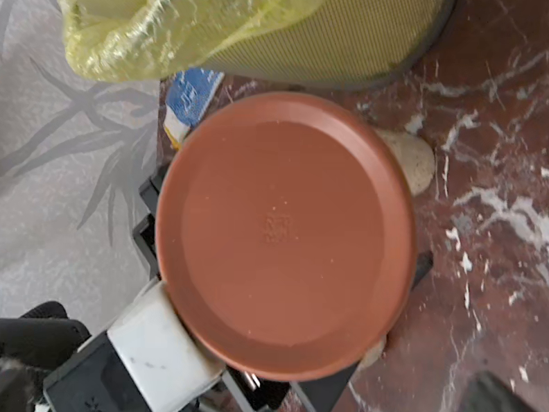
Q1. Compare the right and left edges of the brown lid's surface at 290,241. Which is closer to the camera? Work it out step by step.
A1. Normal (right, down, forward): (-0.18, 0.04, -0.98)
Result: The right edge

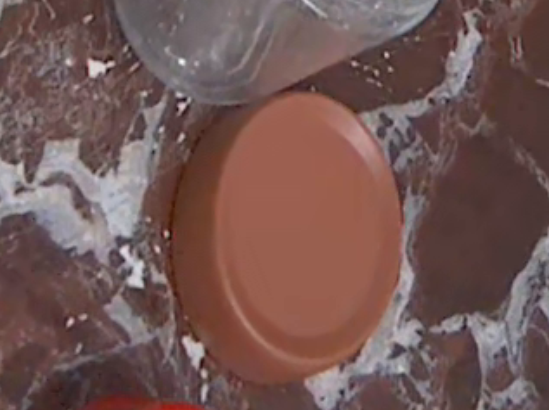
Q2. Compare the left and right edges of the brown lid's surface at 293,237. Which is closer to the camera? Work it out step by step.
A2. Normal (right, down, forward): (0.59, -0.14, -0.80)
Result: The left edge

